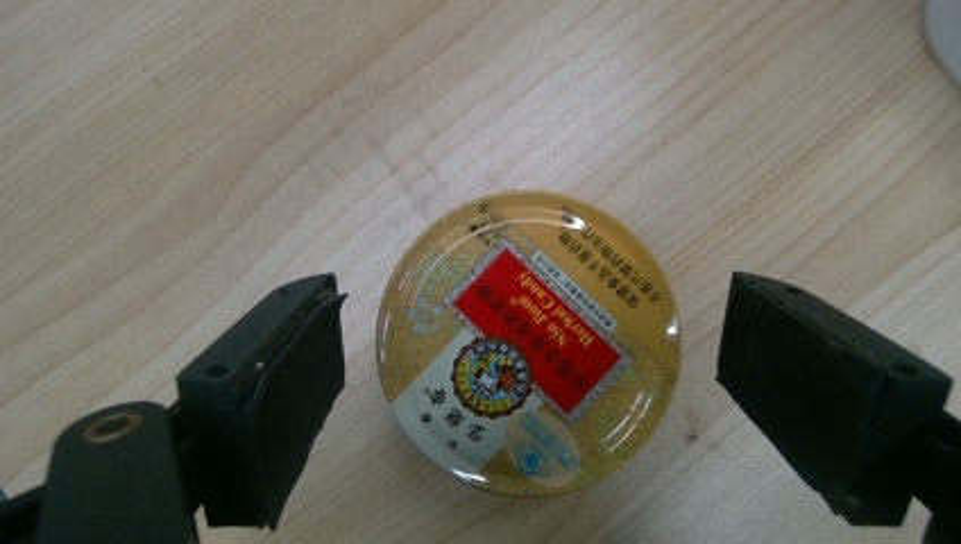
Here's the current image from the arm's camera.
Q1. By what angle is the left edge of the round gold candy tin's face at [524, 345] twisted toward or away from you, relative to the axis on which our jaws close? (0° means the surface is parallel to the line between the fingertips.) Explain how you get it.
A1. Normal (right, down, forward): x=-0.05, y=-0.07, z=-1.00
Line between the fingertips: x=1.00, y=0.00, z=0.00
Result: Away from me by 3 degrees.

